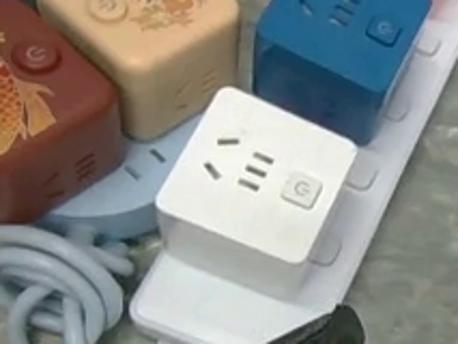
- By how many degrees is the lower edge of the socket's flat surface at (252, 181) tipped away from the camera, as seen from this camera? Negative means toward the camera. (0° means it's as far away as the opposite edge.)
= -21
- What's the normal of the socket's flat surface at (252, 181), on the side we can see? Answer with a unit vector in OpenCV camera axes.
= [-0.02, -0.37, -0.93]
